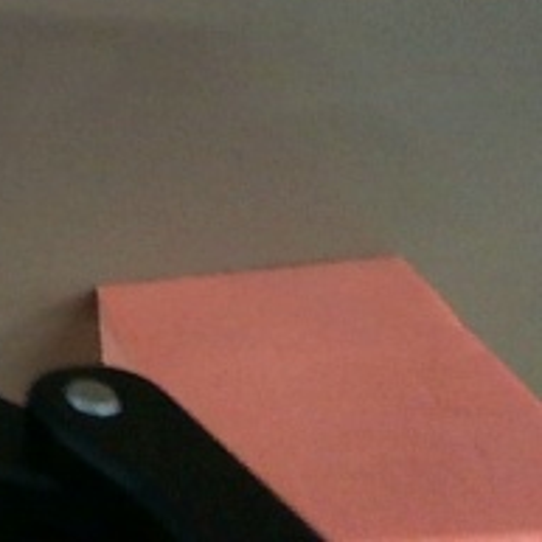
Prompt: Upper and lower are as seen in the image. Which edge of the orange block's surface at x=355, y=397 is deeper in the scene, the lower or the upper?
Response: upper

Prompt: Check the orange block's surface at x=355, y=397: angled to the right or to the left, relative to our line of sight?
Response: right

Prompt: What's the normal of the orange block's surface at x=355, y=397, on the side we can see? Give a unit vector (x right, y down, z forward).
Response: [0.08, -0.76, -0.64]

